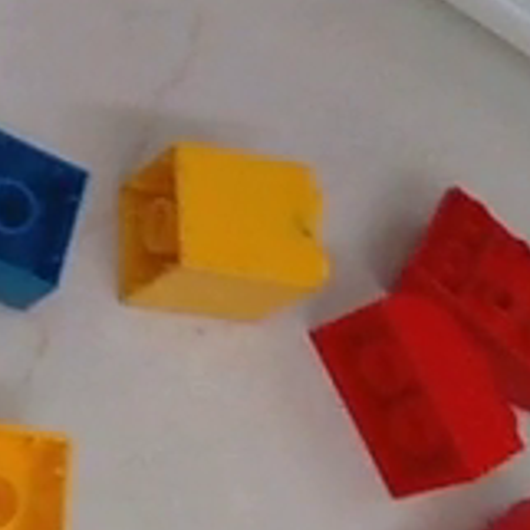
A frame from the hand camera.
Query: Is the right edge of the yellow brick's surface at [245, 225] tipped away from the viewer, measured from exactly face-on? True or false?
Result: true
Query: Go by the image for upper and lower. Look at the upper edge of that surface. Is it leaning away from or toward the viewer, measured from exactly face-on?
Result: away
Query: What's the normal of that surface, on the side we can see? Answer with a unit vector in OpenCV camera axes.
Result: x=0.53, y=-0.29, z=-0.79
